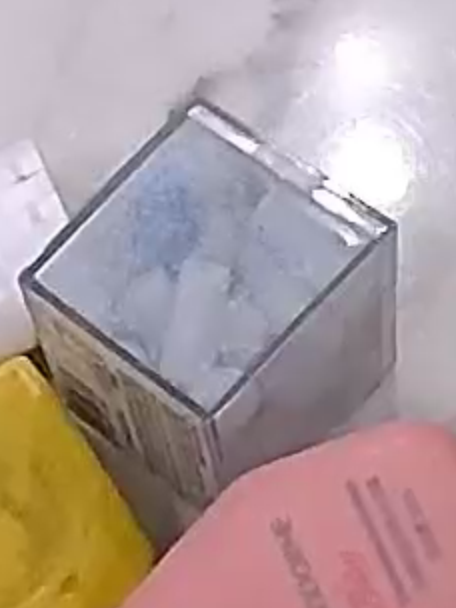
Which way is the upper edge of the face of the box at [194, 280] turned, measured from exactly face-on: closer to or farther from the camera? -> Farther.
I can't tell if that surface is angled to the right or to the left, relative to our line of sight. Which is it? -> Left.
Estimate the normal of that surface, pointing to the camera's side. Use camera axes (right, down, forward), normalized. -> (-0.13, -0.50, -0.86)
